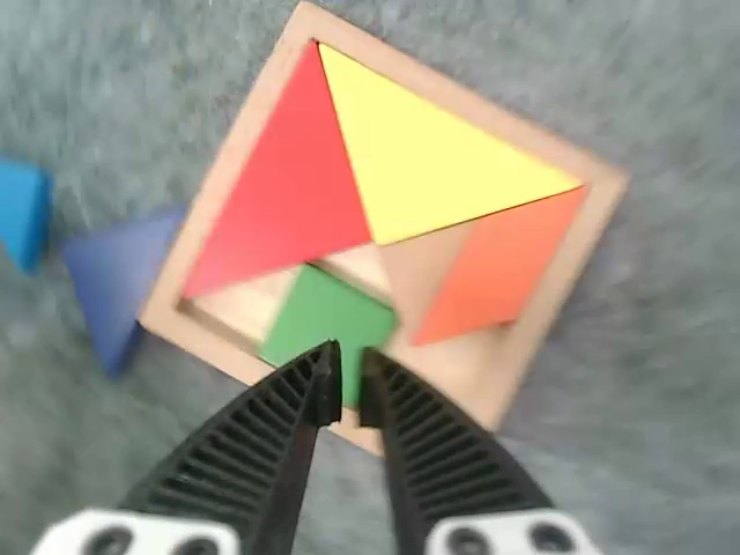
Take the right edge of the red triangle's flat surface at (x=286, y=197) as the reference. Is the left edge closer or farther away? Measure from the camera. Farther away
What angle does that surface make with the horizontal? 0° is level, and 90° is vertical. 1°
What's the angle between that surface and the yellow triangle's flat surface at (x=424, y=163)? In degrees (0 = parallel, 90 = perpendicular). 1°
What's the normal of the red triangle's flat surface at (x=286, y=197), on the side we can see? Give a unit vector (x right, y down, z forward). [-0.08, 0.06, -1.00]
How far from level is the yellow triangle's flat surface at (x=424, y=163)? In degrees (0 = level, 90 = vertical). 1°
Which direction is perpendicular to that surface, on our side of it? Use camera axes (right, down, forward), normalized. [-0.09, 0.06, -0.99]
